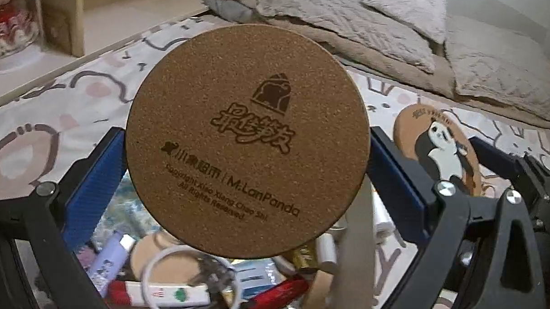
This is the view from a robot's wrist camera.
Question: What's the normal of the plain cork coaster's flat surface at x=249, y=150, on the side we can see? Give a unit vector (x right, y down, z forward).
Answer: [0.04, -0.13, -0.99]

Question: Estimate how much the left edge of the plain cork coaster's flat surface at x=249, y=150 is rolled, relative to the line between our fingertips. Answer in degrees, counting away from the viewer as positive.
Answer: 5

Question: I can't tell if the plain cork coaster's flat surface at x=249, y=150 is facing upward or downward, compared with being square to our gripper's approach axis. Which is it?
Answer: up

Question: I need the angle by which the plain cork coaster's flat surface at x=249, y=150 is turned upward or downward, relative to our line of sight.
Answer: 8° up

